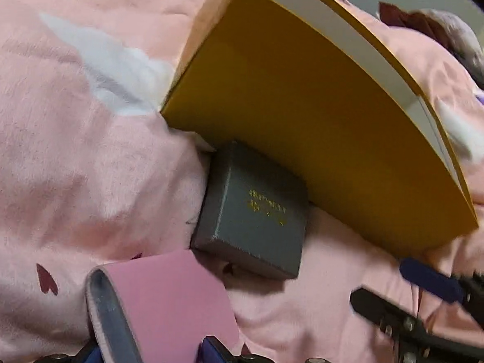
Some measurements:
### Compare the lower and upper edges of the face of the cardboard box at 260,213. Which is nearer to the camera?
the lower edge

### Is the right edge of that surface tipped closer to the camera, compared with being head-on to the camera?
no

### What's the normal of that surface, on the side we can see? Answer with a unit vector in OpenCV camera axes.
(0.59, -0.33, -0.74)

